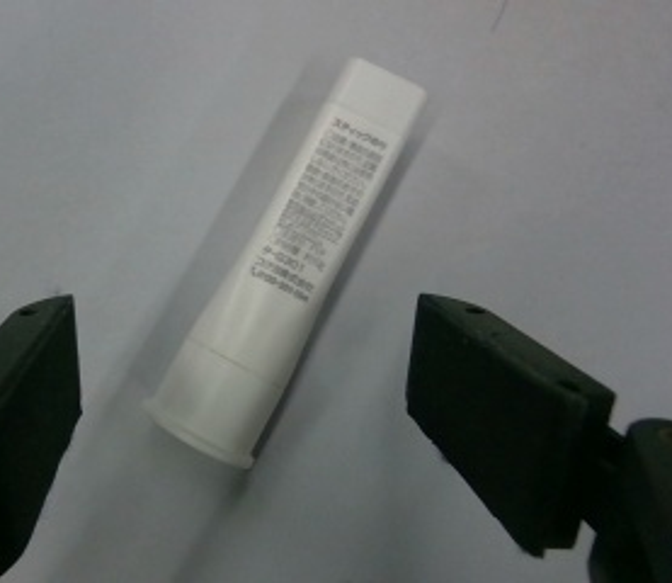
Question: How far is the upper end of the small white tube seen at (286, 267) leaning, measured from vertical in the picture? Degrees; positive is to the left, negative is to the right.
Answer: -29

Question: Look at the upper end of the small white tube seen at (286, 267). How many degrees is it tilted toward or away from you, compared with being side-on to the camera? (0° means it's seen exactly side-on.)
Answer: away by 13°

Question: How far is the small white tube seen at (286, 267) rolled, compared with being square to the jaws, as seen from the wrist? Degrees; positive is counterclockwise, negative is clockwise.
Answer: -32

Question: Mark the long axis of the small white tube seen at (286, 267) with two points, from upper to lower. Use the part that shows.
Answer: (393, 76) and (188, 443)

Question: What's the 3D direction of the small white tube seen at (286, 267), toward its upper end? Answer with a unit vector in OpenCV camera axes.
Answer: [0.46, -0.87, 0.19]

